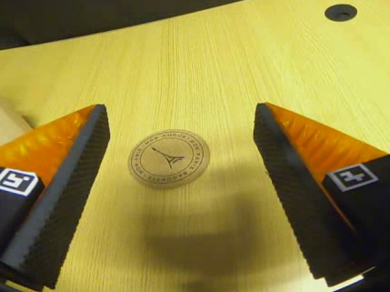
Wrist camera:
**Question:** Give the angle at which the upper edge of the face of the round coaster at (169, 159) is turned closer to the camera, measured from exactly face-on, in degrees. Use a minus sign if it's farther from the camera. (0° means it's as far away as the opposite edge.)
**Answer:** -28

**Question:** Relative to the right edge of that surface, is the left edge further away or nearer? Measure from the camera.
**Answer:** Further away

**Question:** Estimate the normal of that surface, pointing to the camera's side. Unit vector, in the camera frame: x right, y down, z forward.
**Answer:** (-0.21, -0.49, -0.85)

